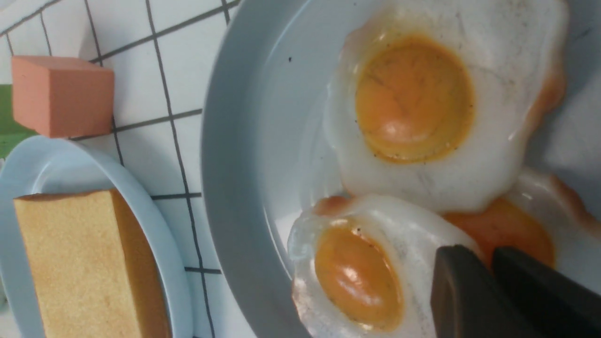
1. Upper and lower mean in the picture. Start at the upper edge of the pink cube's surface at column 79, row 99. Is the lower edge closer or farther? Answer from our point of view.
farther
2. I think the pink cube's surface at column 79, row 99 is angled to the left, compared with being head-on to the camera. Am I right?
no
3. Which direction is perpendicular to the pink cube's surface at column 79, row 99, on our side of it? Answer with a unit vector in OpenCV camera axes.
(0.78, 0.34, -0.52)
